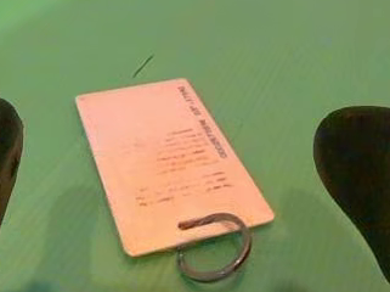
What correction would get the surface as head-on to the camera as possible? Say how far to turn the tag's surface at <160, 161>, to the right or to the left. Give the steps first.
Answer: Normal (right, down, forward): x=0.08, y=-0.68, z=-0.73
Result: turn it 2° left
